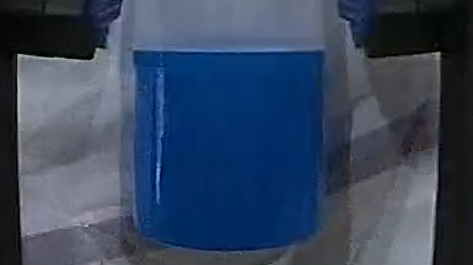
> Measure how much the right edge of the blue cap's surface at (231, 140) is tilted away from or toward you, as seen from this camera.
2 degrees toward
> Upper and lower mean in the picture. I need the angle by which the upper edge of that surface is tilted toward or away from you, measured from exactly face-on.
1 degree toward
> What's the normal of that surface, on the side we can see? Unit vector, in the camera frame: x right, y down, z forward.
x=-0.02, y=0.01, z=-1.00
